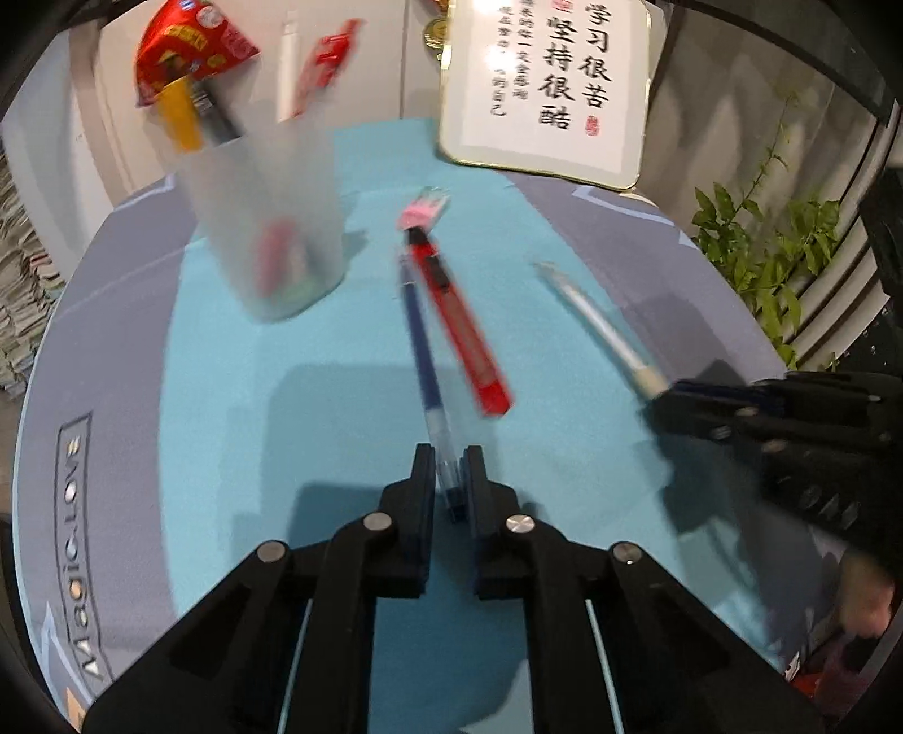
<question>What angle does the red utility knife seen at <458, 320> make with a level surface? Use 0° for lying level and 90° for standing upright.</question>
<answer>1 degree</answer>
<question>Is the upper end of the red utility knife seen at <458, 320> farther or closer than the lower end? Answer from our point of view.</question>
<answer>farther</answer>
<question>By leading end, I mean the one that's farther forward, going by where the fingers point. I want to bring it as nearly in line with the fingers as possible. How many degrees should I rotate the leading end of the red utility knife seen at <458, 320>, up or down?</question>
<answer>turn it down by 46 degrees</answer>
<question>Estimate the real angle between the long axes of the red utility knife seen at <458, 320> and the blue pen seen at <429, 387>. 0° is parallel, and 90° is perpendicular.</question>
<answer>9 degrees</answer>
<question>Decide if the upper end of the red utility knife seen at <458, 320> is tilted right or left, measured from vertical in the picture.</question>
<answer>left</answer>
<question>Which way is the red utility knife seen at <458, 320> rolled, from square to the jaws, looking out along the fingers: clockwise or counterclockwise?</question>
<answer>counterclockwise</answer>
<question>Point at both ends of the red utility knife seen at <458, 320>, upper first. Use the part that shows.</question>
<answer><411, 227> and <503, 414></answer>
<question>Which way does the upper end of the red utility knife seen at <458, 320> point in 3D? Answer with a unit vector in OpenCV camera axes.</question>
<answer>(-0.36, -0.82, 0.45)</answer>
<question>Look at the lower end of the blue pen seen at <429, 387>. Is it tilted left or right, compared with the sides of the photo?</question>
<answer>right</answer>
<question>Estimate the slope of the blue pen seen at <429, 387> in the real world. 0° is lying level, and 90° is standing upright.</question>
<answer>1 degree</answer>
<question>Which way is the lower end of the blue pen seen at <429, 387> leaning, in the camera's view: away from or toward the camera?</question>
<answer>toward</answer>
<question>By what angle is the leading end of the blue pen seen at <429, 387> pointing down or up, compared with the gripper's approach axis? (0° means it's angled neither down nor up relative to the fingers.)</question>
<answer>up by 43 degrees</answer>
